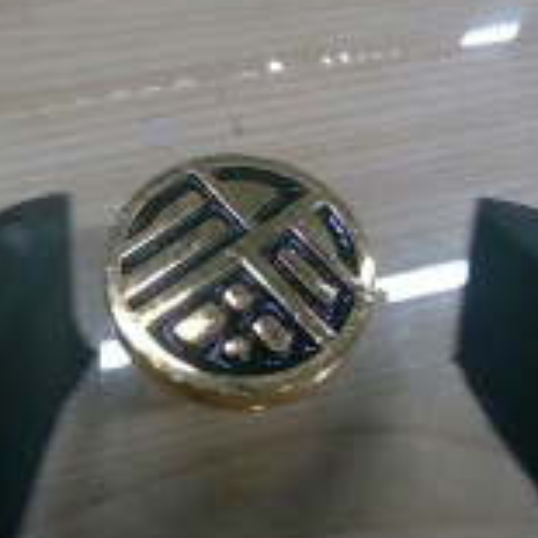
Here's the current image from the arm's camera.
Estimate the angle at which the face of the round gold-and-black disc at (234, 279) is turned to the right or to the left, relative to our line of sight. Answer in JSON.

{"direction": "right", "degrees": 3}

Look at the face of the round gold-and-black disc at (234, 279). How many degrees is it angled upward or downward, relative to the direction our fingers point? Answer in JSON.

{"direction": "up", "degrees": 45}

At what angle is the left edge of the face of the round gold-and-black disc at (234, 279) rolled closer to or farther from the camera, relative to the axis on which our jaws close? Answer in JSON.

{"direction": "closer", "degrees": 1}

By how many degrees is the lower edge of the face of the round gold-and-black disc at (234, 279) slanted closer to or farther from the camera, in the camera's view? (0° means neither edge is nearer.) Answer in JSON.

{"direction": "closer", "degrees": 24}

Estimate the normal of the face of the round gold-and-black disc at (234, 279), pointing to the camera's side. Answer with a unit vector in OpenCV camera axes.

[0.09, -0.42, -0.90]

